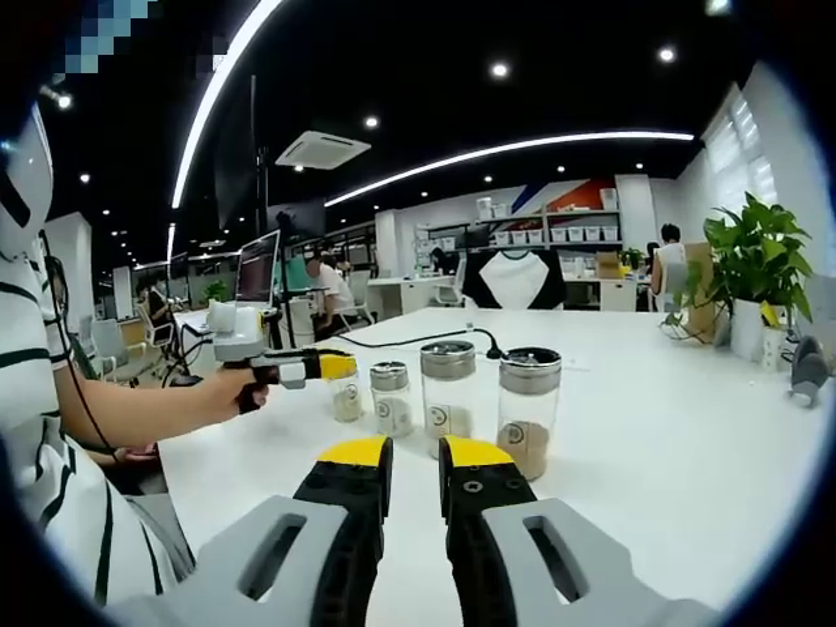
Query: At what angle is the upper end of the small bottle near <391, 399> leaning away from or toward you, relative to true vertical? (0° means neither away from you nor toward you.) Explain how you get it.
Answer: Ends: upper <386, 362>; lower <396, 436>
Axis, lower to upper (right, down, forward): (-0.09, -0.99, -0.14)
Up: (-0.09, -0.98, -0.17)
Result: Away by 2°.
